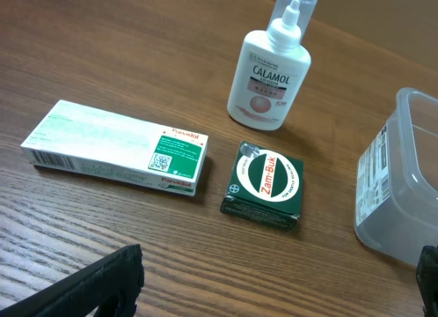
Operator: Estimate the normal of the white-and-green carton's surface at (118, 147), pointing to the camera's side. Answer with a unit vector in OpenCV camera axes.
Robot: (0.11, -0.59, -0.80)
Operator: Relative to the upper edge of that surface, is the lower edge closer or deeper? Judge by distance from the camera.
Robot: closer
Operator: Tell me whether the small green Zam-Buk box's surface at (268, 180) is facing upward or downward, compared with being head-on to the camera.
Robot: upward
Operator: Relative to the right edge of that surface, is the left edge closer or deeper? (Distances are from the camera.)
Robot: closer
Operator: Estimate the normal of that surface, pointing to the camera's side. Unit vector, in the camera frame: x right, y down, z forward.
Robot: (0.17, -0.63, -0.76)
